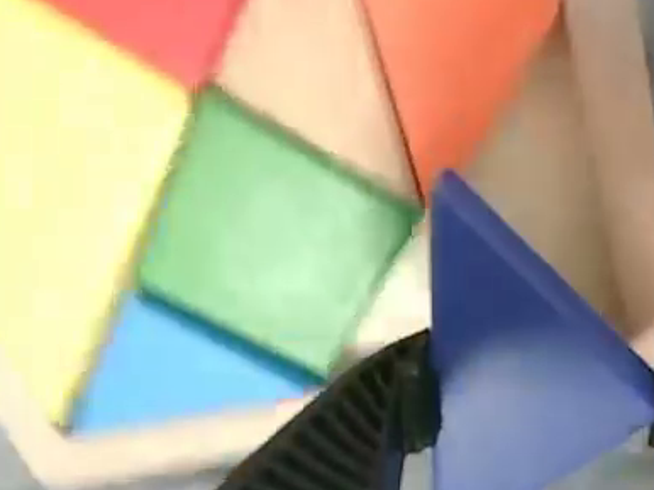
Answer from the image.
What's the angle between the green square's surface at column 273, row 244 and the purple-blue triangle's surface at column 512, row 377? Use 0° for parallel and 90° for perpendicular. 9°
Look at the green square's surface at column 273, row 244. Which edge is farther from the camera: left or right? the left edge
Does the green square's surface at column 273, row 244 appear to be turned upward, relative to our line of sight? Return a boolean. false
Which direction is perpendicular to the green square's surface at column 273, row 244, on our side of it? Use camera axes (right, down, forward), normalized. x=-0.27, y=0.48, z=-0.84
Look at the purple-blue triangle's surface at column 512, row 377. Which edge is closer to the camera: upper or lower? the upper edge
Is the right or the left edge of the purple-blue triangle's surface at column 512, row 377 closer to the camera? the right edge
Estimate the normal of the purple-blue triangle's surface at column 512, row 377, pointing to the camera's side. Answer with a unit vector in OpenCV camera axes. x=-0.41, y=0.46, z=-0.79
